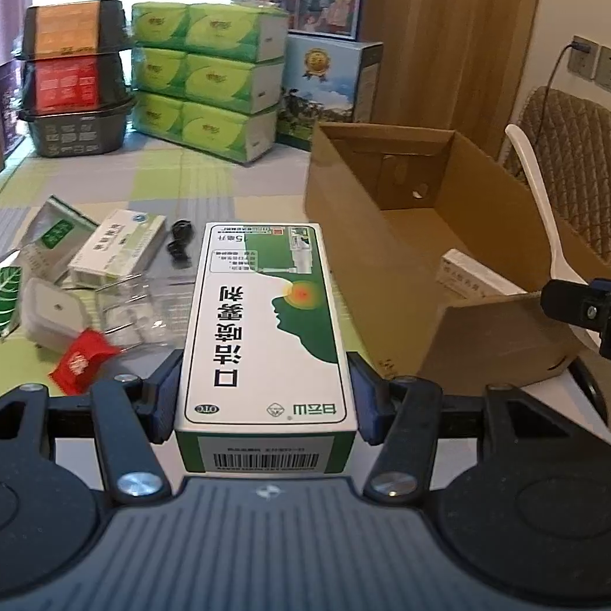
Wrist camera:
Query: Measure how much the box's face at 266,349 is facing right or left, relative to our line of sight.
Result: right by 3°
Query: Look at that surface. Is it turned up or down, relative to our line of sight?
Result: up
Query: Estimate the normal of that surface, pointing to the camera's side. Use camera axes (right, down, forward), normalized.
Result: [0.09, -0.73, -0.67]
